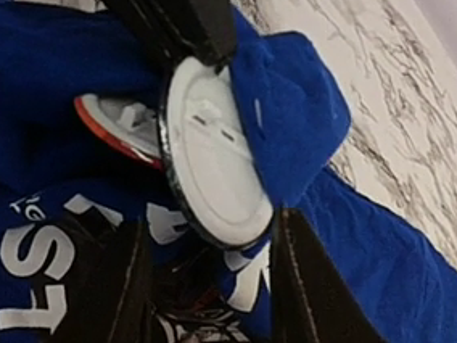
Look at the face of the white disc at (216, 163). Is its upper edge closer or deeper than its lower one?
deeper

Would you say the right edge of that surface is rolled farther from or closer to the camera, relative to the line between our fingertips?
farther

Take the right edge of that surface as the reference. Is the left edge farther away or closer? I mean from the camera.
closer

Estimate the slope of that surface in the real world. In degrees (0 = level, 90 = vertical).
20 degrees

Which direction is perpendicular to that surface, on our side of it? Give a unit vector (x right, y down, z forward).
(0.83, -0.19, -0.53)

